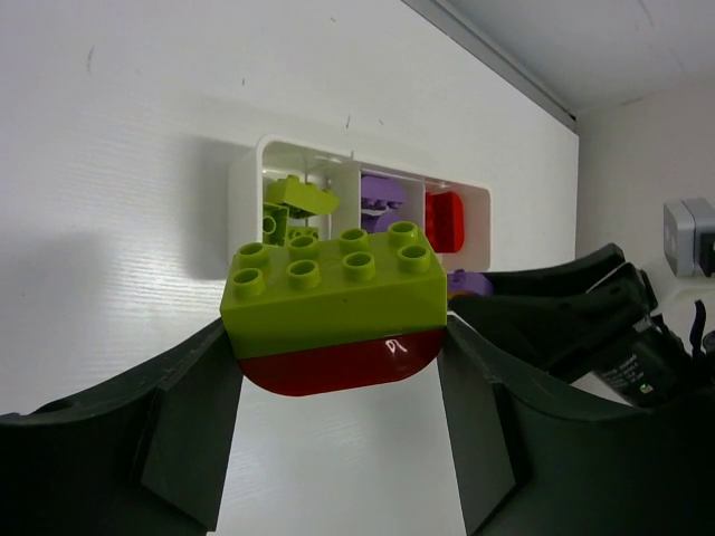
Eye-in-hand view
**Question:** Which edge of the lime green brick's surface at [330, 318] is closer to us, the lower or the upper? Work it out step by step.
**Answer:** Normal (right, down, forward): [0.10, 0.46, -0.88]
Result: Upper

